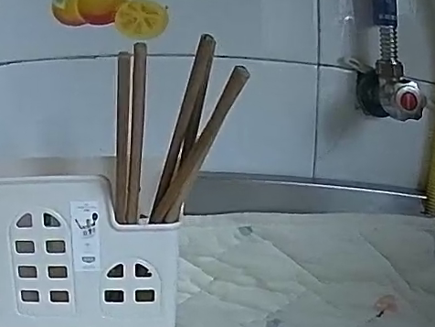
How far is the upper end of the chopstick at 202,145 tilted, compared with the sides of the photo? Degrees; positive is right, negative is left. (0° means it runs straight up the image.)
28
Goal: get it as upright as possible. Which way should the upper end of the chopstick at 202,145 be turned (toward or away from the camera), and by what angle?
turn it 23° away from the camera
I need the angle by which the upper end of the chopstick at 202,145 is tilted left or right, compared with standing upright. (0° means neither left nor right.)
25° right
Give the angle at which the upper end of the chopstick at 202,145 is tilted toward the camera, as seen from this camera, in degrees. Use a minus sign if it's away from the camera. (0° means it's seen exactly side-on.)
31
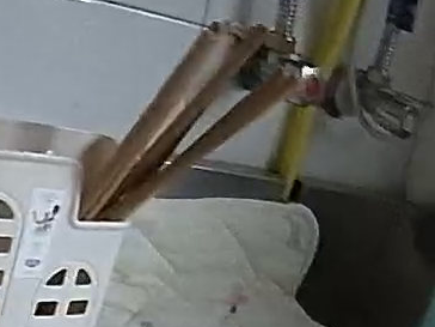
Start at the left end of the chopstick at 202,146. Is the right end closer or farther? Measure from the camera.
closer
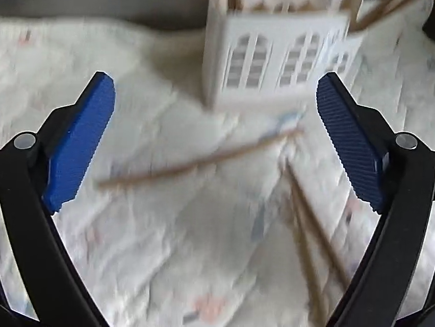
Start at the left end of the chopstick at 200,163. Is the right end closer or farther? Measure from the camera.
farther
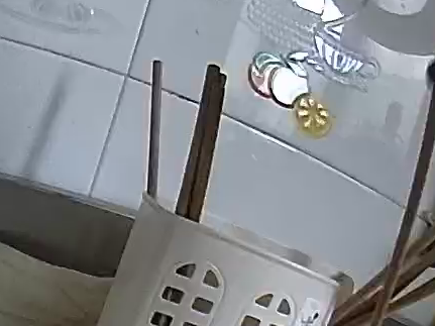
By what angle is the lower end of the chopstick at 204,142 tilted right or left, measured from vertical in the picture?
12° left
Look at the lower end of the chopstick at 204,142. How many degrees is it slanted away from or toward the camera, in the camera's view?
22° away from the camera
